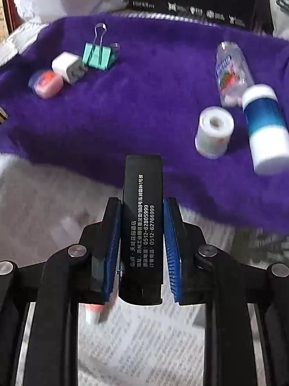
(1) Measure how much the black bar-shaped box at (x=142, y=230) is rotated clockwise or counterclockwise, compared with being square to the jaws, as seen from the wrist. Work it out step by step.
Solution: Ends: upper (x=143, y=155); lower (x=141, y=304)
Axis, lower to upper (right, down, forward): [0.01, -0.96, 0.27]
Fingers: [-0.01, -0.45, 0.89]
Result: CW by 1 degree
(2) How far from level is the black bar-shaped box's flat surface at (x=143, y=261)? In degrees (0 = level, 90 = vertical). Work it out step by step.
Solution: Normal (right, down, forward): [0.05, -0.23, -0.97]
Up: [-0.10, -0.35, -0.93]
Result: 11 degrees
